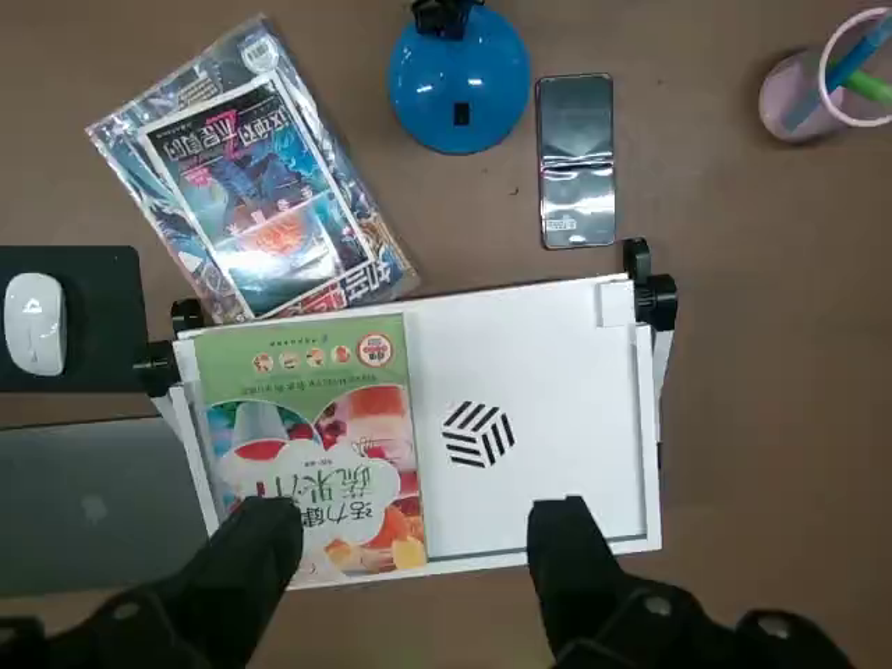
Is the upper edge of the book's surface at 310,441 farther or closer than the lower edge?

Closer.

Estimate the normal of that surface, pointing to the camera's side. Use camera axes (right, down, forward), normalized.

x=0.01, y=0.22, z=-0.98

